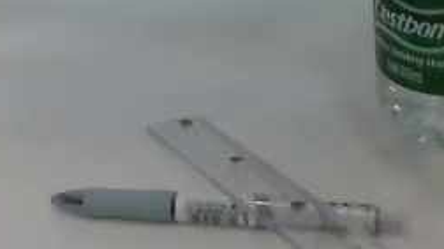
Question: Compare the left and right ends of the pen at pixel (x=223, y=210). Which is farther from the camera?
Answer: The left end.

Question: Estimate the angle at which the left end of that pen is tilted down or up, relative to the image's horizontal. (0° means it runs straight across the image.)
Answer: 3° up.

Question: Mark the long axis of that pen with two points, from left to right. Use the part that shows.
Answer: (x=51, y=201) and (x=397, y=221)

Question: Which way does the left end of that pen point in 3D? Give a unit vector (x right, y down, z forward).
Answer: (-0.98, -0.04, 0.17)

